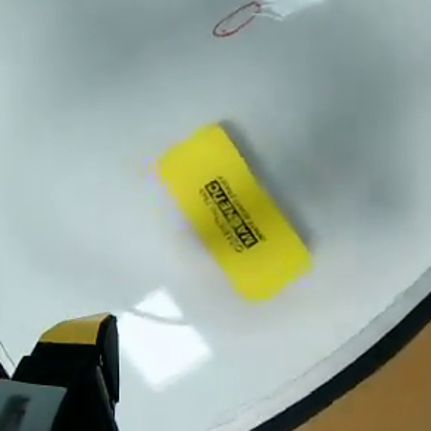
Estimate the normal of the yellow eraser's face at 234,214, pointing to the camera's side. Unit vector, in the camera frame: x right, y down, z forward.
[-0.07, -0.06, -1.00]
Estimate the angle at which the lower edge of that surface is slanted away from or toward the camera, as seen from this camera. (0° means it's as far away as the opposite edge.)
4 degrees toward.
